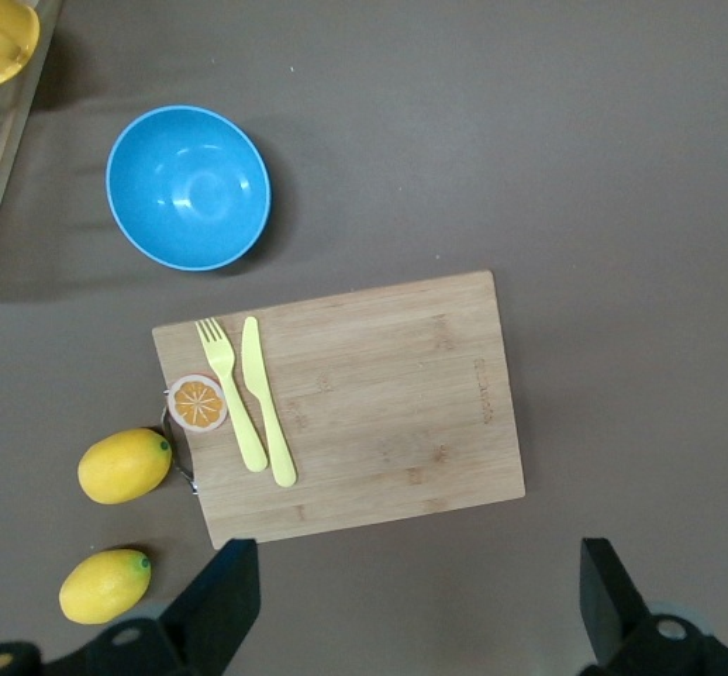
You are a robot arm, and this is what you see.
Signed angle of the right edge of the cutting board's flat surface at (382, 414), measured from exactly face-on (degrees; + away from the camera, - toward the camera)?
-5
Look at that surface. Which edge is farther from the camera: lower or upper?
lower
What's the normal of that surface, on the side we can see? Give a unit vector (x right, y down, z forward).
(-0.11, 0.18, -0.98)
